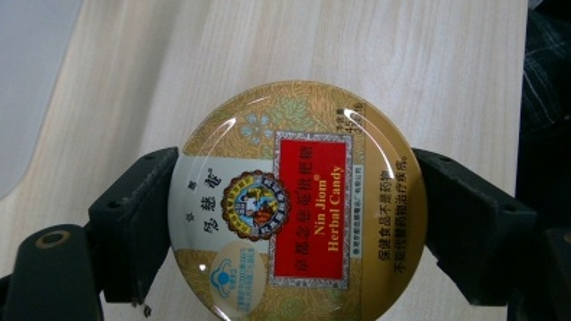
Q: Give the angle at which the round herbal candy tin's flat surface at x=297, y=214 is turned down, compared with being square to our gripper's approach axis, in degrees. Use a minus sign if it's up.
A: -22
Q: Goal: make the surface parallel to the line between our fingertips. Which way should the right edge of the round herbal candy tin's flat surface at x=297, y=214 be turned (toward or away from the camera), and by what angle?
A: Turn it away from the camera by 1°
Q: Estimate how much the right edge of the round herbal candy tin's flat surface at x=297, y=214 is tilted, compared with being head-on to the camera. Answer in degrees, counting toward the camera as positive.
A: -5
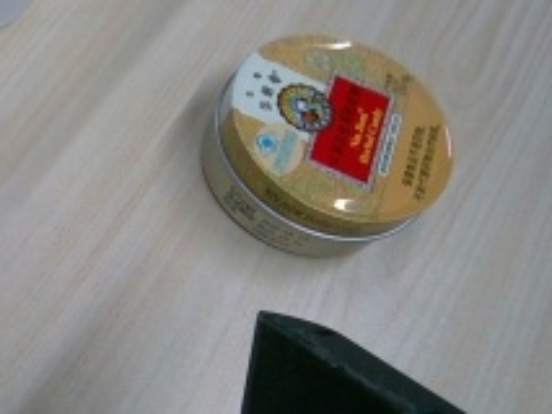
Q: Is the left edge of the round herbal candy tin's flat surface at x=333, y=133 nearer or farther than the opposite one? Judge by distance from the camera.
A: Nearer
